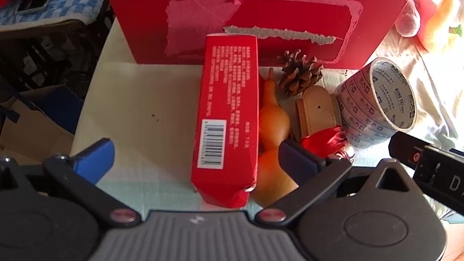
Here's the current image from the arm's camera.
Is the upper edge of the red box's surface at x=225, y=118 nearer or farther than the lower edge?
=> farther
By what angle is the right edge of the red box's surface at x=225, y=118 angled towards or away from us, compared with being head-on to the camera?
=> towards by 2 degrees
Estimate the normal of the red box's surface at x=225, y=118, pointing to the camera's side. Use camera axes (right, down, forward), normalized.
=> x=0.00, y=-0.33, z=-0.94
